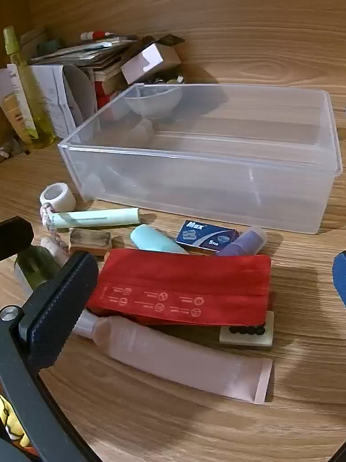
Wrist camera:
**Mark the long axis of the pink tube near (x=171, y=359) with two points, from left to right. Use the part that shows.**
(x=78, y=319) and (x=268, y=384)

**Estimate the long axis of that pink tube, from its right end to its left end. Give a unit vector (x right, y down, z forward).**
(-0.92, -0.23, 0.33)

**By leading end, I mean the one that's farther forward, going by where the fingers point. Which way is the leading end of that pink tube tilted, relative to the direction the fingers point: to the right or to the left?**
Left

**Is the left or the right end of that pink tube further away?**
Left

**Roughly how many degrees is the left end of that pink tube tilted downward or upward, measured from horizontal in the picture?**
Up by 19°

